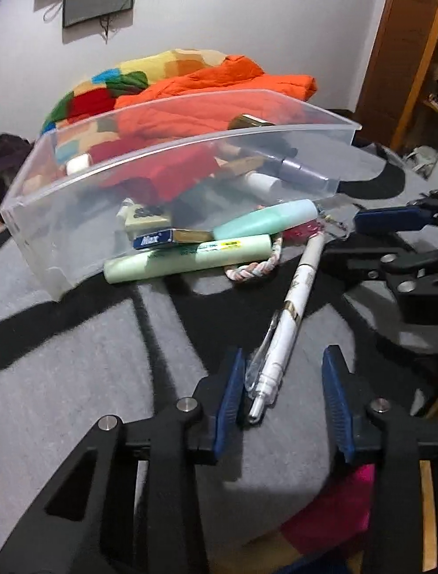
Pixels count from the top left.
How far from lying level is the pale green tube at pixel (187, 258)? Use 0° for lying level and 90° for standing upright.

3 deg

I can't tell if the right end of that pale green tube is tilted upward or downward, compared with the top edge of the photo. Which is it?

upward

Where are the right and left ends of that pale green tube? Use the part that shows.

(271, 247) and (103, 273)

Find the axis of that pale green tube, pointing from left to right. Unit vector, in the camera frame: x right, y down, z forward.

x=0.99, y=-0.14, z=-0.05

